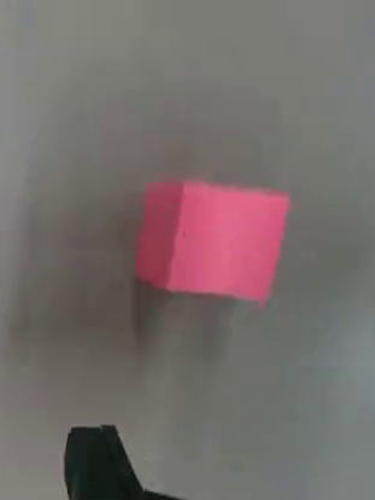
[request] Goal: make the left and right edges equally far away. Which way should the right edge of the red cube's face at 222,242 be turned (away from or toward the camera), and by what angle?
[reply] turn it toward the camera by 30 degrees
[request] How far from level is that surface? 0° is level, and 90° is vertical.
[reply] 2 degrees
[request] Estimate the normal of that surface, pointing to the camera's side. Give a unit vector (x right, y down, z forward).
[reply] x=0.44, y=0.12, z=-0.89
